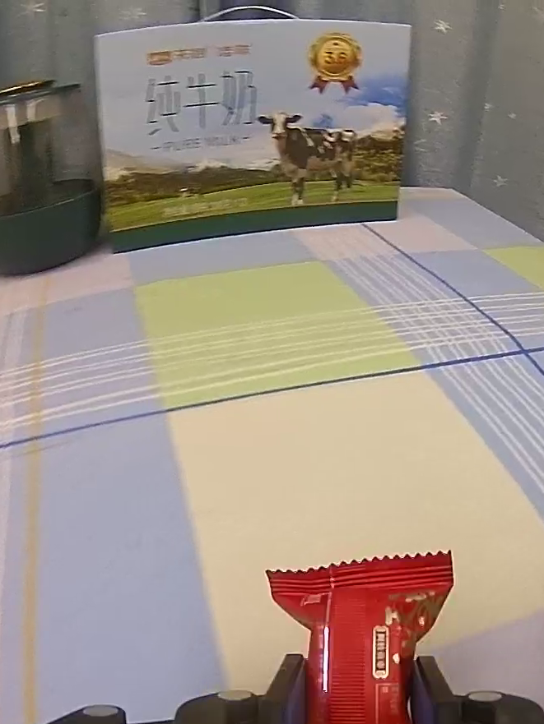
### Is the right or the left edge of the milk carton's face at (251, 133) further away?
right

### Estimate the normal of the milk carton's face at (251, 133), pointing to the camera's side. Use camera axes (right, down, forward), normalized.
x=0.26, y=0.43, z=-0.86

